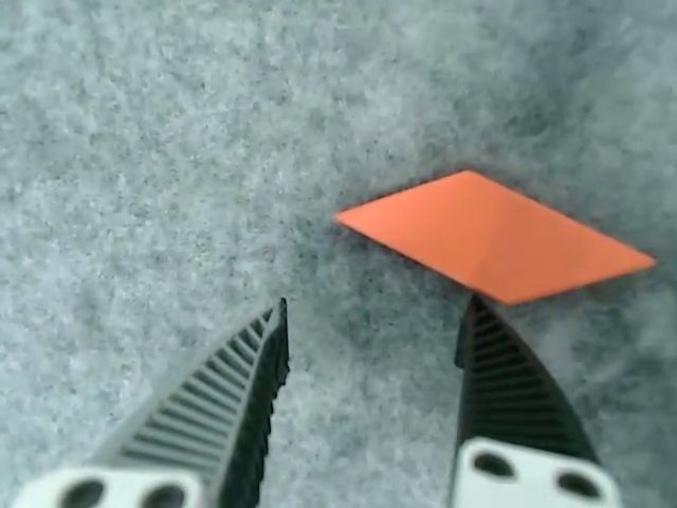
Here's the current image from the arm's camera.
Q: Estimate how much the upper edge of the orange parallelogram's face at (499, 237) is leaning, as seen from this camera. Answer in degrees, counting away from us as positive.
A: -4
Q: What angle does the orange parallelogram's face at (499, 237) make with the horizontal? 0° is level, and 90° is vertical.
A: 2 deg
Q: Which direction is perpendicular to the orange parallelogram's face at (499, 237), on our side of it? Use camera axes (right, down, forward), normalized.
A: (-0.12, 0.10, -0.99)
